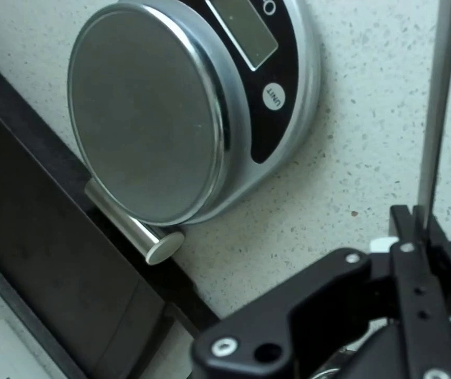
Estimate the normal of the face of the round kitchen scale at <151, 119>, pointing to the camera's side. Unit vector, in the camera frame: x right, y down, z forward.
[-0.65, 0.23, -0.72]

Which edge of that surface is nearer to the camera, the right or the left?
right

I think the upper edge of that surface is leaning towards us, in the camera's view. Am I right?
yes

